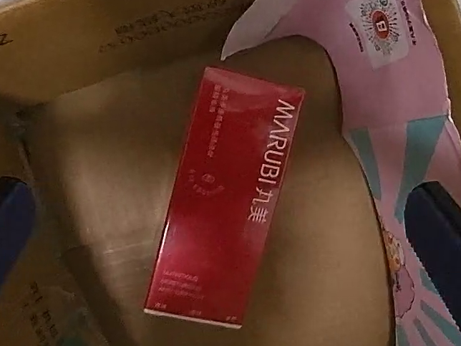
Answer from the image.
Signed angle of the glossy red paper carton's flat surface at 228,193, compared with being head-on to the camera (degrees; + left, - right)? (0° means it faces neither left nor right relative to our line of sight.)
-9

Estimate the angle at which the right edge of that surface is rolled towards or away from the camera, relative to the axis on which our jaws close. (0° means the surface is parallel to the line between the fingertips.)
7 degrees away.

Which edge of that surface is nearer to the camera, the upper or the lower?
Upper.

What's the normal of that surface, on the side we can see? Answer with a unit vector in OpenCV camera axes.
x=0.15, y=0.19, z=-0.97

